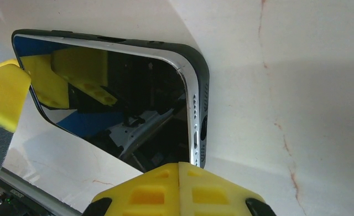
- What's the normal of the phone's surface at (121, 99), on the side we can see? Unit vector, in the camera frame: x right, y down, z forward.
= (-0.54, 0.41, -0.73)
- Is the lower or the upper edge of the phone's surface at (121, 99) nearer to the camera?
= The upper edge
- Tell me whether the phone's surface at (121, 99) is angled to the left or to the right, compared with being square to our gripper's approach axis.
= To the left
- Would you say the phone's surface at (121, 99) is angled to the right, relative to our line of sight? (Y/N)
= N
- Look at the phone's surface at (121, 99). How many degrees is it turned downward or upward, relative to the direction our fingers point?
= 0 degrees
